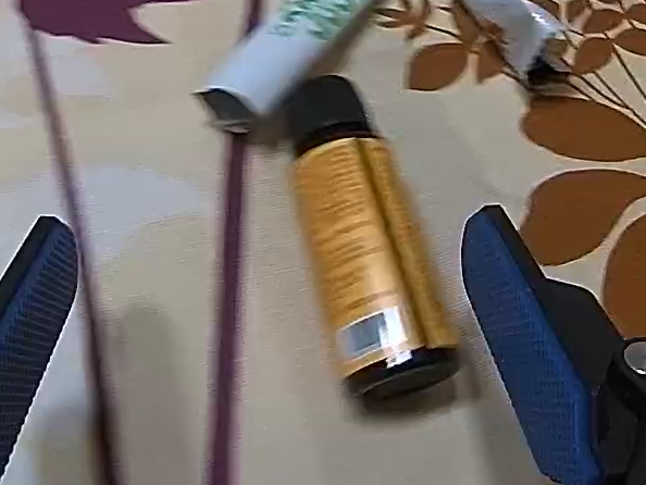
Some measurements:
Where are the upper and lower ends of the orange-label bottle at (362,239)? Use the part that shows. (318,77) and (404,400)
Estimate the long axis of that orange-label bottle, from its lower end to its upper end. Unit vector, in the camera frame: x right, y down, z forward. (-0.20, -0.87, 0.44)
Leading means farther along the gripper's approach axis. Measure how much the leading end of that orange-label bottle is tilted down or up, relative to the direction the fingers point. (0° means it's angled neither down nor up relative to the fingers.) up by 31 degrees
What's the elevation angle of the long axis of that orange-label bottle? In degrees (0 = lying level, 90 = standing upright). 2 degrees
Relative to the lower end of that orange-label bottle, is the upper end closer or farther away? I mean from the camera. farther away
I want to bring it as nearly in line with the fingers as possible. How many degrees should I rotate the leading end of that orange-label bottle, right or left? turn it right by 10 degrees
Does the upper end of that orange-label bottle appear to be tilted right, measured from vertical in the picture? no
